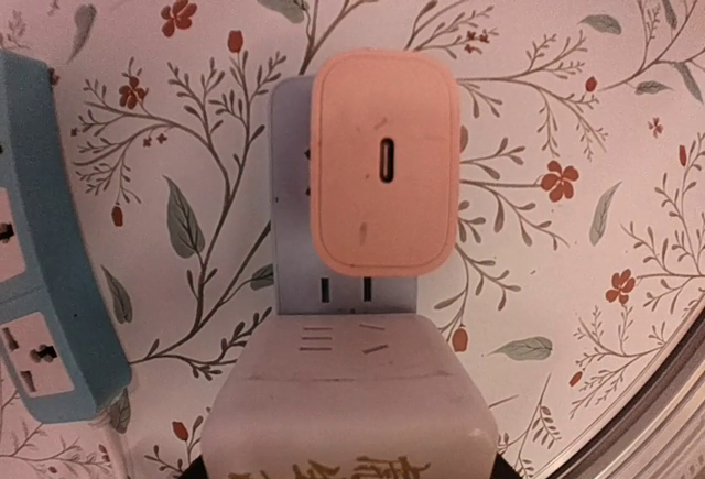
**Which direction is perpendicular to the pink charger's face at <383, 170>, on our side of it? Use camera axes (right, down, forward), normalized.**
[0.12, 0.15, -0.98]

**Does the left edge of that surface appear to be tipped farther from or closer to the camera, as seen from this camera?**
Closer

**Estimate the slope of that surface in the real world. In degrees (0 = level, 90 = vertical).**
4°

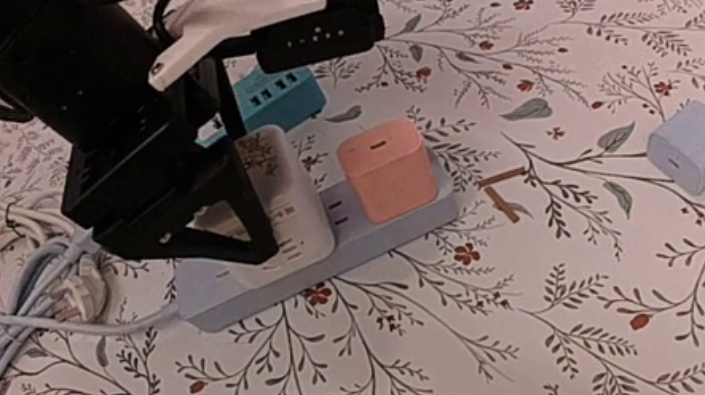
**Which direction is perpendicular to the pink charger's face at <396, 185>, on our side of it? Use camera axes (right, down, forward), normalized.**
[0.26, 0.63, -0.73]

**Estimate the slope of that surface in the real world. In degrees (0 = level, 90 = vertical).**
84°

